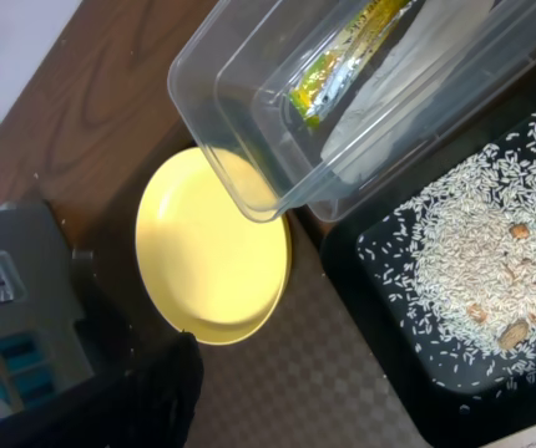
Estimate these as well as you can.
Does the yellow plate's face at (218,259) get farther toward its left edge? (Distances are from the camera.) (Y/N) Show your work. Normal (right, down, forward): [-0.62, 0.08, -0.78]
Result: Y
